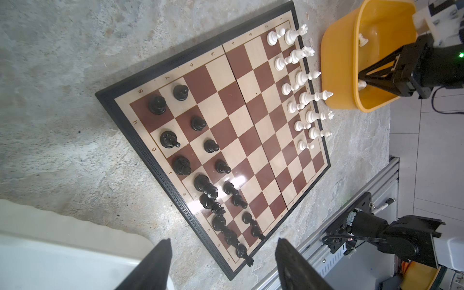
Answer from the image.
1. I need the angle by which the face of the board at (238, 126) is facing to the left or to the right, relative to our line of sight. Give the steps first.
Normal (right, down, forward): [0.51, 0.09, -0.86]
Result: 33° to the right
